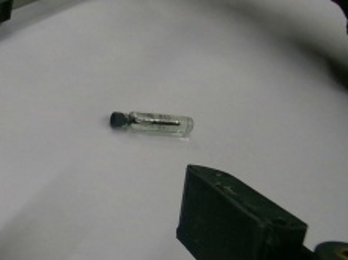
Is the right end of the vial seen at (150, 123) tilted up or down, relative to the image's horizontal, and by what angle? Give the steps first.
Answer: Ends: right (192, 127); left (110, 119)
Result: 6° down
